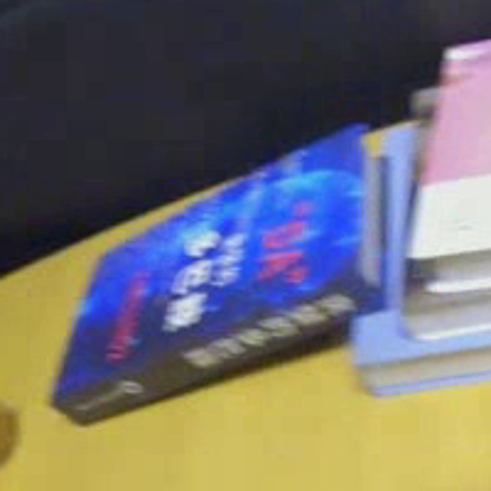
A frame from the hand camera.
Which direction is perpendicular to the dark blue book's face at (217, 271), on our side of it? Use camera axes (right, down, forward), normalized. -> [-0.60, -0.65, -0.46]
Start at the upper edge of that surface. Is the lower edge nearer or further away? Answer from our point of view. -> Nearer
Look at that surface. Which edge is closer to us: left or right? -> The right edge
